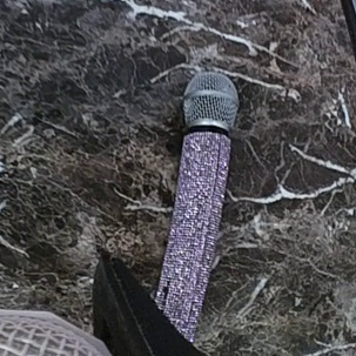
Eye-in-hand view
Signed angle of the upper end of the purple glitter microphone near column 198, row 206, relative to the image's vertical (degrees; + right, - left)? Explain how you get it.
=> Ends: upper column 214, row 73; lower column 169, row 337
Result: 10
